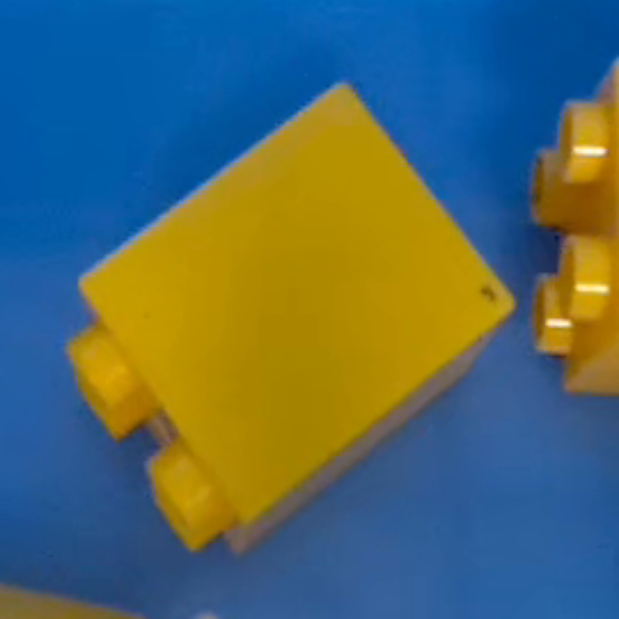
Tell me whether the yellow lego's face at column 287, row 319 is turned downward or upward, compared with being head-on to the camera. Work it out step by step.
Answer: Normal (right, down, forward): x=0.11, y=-0.17, z=-0.98
Result: up
